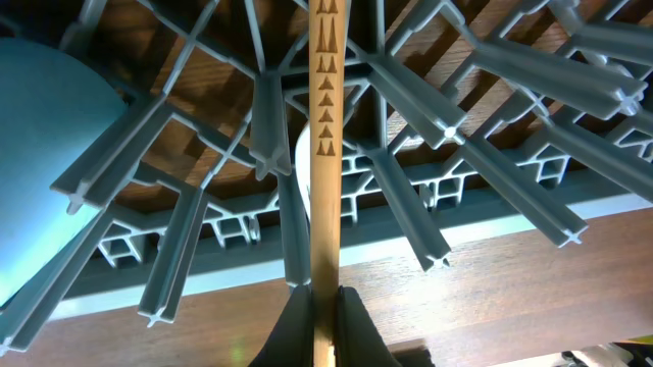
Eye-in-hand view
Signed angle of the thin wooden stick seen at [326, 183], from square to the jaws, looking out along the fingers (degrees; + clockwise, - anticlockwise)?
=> 0
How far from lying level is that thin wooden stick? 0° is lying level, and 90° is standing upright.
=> 18°
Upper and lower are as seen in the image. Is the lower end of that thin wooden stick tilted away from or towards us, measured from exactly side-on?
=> Away from us
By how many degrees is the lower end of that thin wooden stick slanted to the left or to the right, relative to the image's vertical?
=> 0°
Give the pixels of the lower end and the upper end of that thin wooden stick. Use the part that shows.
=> [325, 366] and [326, 0]
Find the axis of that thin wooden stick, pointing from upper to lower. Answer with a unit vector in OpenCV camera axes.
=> x=0.00, y=0.97, z=0.26
